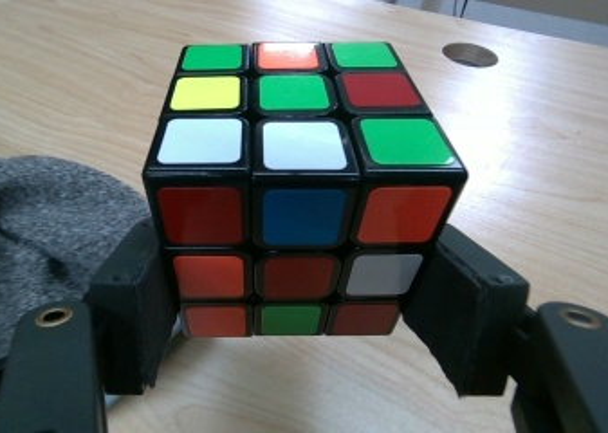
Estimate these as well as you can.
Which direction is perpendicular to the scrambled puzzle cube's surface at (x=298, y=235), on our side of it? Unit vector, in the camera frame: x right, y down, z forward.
x=0.10, y=0.65, z=-0.75
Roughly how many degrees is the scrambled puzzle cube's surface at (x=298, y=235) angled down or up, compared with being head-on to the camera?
44° down
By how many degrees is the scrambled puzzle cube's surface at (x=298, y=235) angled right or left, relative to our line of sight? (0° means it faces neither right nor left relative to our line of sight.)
7° right
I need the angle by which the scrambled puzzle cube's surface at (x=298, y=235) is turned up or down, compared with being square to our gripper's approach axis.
23° down
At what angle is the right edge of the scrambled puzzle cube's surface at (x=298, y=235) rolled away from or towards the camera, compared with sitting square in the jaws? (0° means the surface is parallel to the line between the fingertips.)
0°
